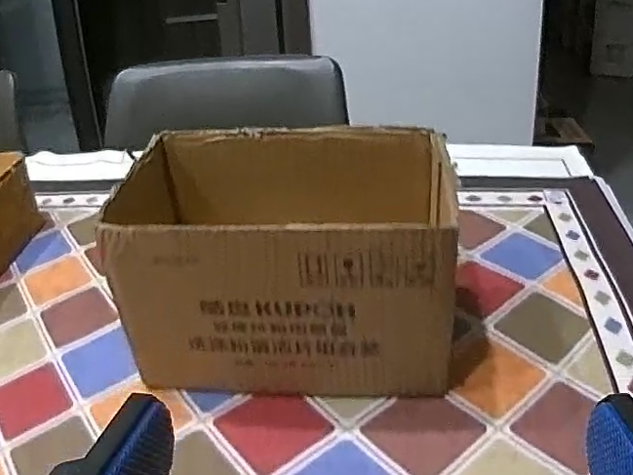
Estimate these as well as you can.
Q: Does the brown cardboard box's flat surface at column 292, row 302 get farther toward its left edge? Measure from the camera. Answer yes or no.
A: yes
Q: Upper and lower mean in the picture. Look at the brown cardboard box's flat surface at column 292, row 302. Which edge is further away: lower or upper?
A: lower
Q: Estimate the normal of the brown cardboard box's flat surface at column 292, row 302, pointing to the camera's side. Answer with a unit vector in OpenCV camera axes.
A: (-0.11, 0.56, -0.82)
